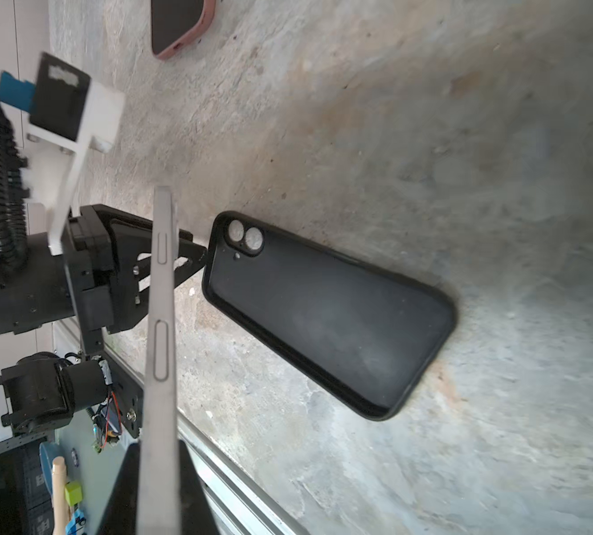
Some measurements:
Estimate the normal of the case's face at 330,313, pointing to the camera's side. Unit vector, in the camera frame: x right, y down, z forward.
x=-0.51, y=0.09, z=-0.86
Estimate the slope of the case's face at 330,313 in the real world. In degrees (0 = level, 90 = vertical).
1 degree.
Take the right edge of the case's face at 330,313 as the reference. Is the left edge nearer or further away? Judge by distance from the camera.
Further away.
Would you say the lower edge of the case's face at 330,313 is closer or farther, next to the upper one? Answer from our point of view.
Farther.
